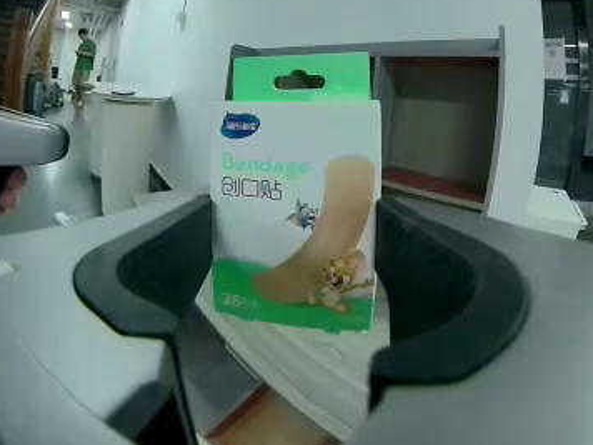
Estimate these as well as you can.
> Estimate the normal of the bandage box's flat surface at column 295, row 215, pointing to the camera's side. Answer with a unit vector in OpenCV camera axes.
x=-0.13, y=0.41, z=-0.90
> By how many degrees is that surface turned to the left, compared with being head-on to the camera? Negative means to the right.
9
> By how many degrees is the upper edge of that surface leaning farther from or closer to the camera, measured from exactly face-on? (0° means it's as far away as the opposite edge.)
closer by 23°
